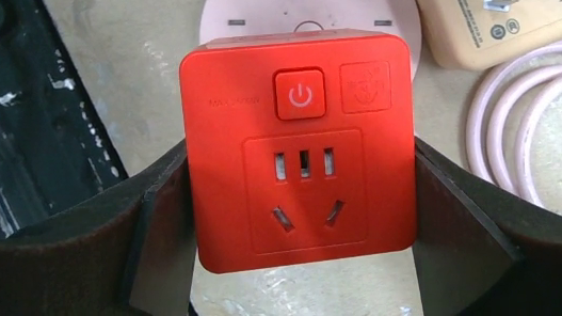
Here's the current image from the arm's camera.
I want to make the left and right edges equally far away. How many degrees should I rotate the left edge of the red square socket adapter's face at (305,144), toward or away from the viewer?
0 degrees.
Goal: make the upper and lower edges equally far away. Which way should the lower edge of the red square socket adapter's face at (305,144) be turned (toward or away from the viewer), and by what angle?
0 degrees.
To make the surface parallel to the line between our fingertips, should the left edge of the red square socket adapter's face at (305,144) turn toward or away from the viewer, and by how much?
Turn it 1 degree away from the viewer.
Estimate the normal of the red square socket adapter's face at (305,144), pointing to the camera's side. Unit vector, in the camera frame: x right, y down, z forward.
(-0.05, 0.03, -1.00)
